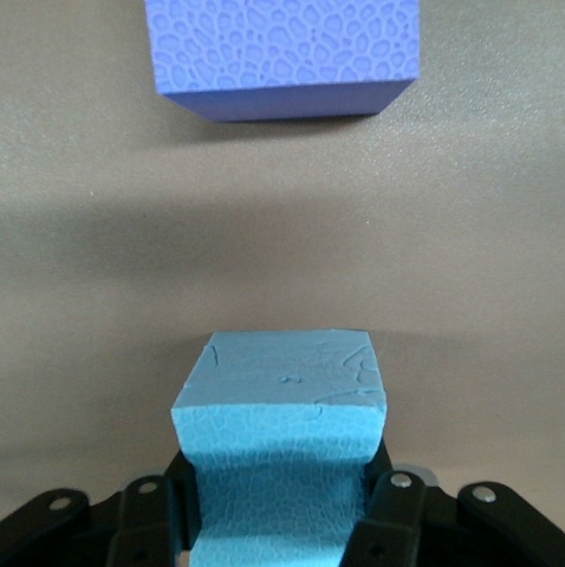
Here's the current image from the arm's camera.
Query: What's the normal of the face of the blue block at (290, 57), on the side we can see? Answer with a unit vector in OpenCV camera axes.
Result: (-0.08, 0.23, -0.97)
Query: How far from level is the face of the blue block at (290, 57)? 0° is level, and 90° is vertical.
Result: 1°
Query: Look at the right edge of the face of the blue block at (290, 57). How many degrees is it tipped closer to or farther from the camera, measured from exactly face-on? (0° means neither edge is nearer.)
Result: Closer by 4°
